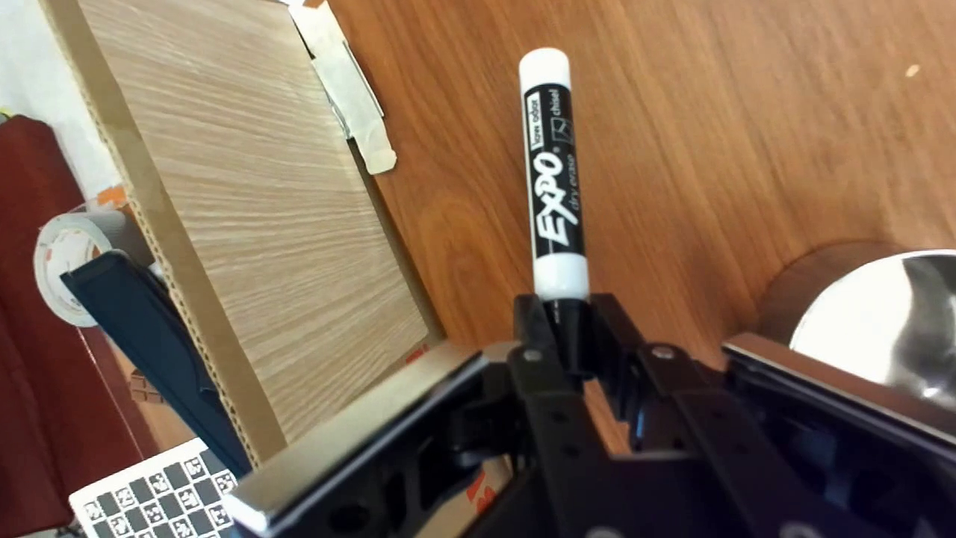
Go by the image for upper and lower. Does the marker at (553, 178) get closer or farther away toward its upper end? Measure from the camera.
Farther away.
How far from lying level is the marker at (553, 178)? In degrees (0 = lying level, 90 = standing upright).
23°.
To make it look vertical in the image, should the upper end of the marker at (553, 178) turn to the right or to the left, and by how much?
Turn it 4° right.
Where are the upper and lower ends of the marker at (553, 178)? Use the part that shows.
(544, 47) and (561, 300)
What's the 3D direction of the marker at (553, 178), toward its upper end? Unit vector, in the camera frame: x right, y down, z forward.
[-0.02, -0.96, 0.29]
